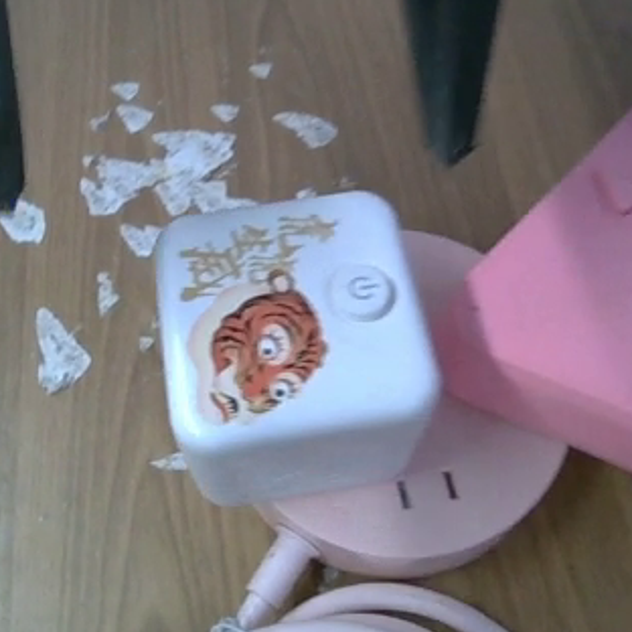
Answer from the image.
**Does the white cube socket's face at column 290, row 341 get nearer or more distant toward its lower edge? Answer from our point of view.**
Nearer

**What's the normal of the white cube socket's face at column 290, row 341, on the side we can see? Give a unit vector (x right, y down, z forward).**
(0.03, -0.42, -0.91)

